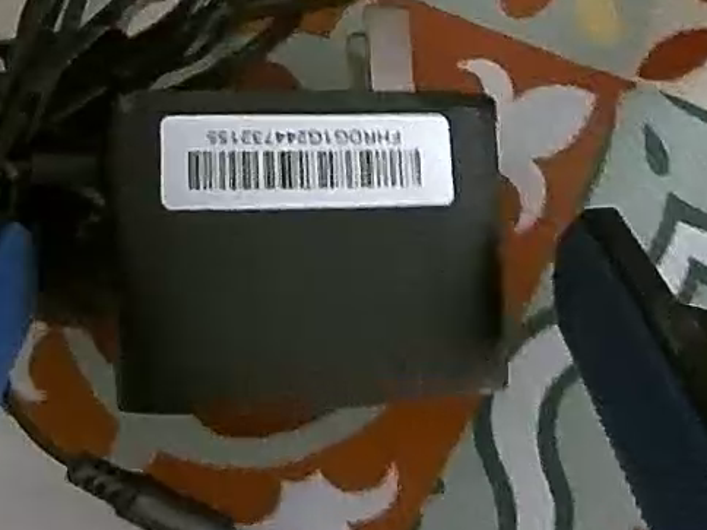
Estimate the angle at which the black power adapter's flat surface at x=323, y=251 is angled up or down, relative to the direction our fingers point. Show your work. Normal (right, down, forward): x=0.22, y=-0.02, z=-0.97
Fingers: x=-0.06, y=-0.54, z=0.84
Result: Up by 33°
